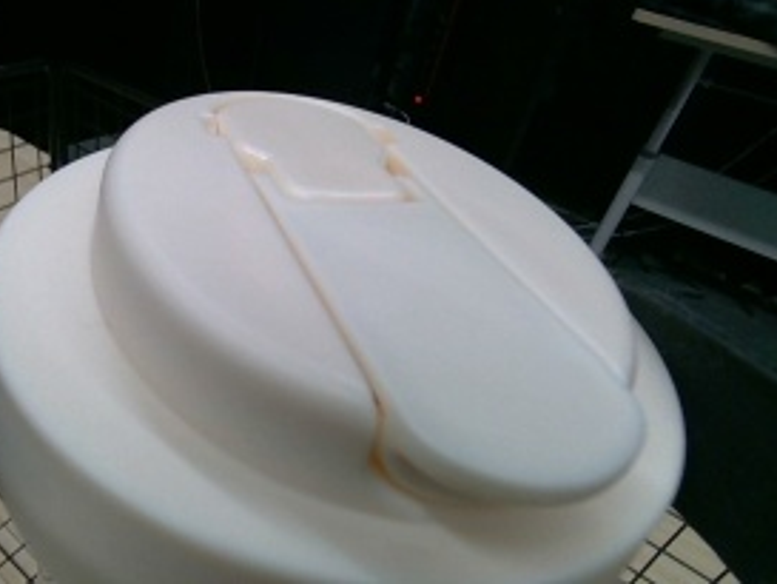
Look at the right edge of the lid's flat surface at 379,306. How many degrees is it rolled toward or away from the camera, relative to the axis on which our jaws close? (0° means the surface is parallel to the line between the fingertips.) 12 deg away from the camera
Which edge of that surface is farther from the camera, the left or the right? the right edge
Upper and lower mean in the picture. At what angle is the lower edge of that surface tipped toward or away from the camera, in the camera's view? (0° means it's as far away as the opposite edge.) 49 deg toward the camera
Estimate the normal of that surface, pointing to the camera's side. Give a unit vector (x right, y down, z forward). [0.35, -0.72, -0.59]
